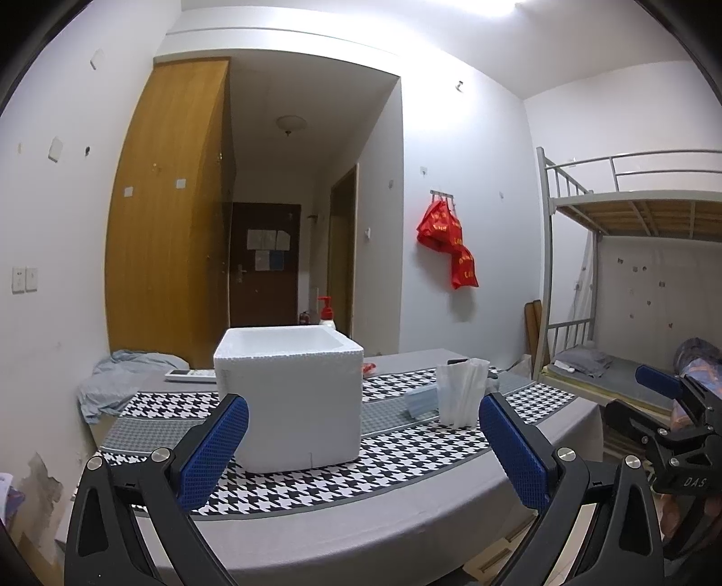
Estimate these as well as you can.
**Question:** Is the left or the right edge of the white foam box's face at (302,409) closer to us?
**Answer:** left

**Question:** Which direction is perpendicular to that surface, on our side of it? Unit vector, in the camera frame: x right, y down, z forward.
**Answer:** x=0.37, y=0.06, z=-0.93

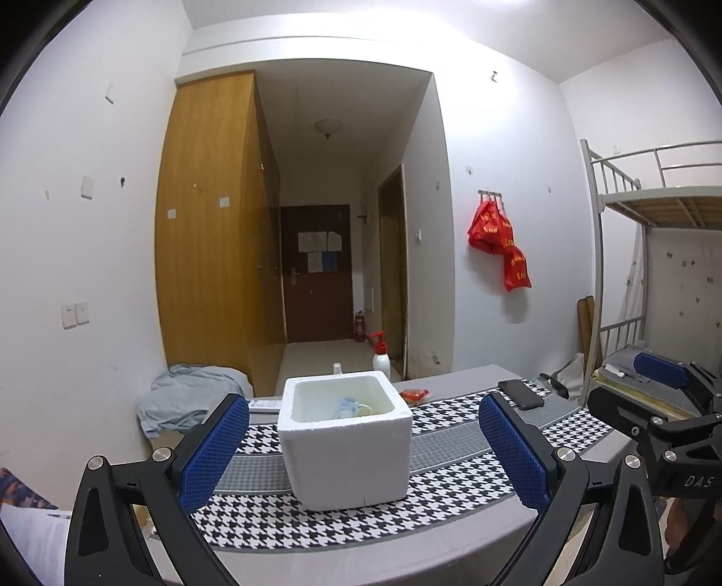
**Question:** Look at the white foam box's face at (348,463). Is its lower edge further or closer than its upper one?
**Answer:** further

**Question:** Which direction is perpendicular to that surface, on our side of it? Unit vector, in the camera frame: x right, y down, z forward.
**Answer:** x=0.18, y=0.07, z=-0.98

